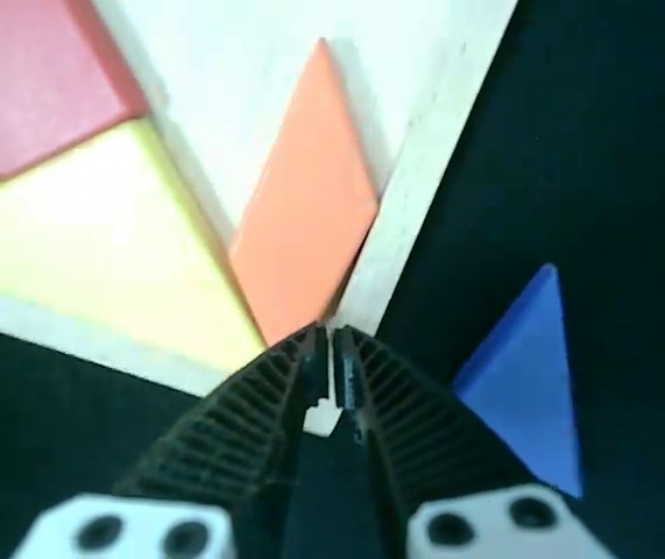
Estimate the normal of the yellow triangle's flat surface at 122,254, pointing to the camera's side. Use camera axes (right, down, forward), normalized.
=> (-0.08, 0.37, -0.93)
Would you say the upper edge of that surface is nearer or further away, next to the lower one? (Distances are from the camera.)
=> nearer
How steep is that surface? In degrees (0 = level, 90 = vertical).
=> 1 degree
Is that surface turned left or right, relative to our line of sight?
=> left
